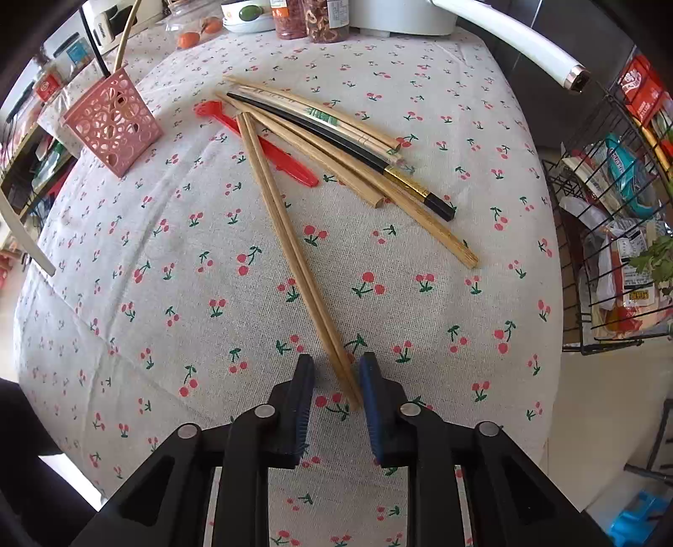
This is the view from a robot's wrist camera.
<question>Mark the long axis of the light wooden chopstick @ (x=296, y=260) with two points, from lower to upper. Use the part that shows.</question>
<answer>(x=360, y=407) and (x=240, y=113)</answer>
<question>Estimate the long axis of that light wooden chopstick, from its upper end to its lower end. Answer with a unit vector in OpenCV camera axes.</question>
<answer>(0.40, 0.86, -0.33)</answer>
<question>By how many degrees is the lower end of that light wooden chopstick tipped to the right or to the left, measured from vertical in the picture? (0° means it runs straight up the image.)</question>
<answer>To the right by 22 degrees.</answer>
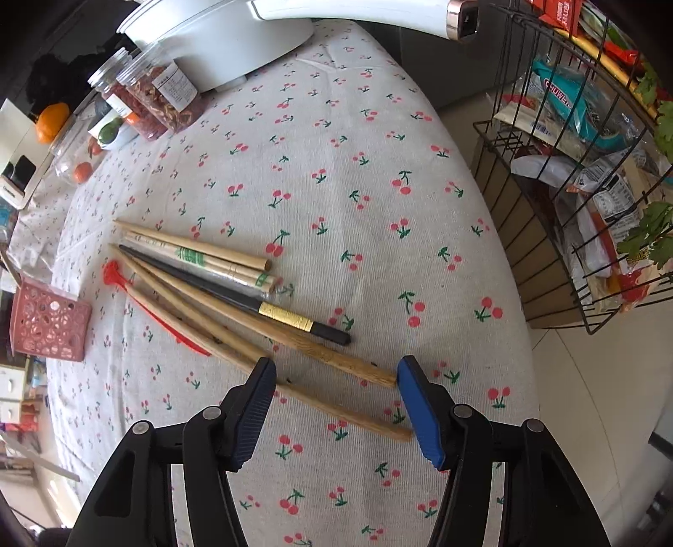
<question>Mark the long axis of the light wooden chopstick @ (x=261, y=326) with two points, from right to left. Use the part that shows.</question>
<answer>(x=396, y=382) and (x=133, y=259)</answer>
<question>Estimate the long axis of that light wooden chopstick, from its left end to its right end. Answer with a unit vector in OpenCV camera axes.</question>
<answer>(0.91, 0.29, -0.30)</answer>
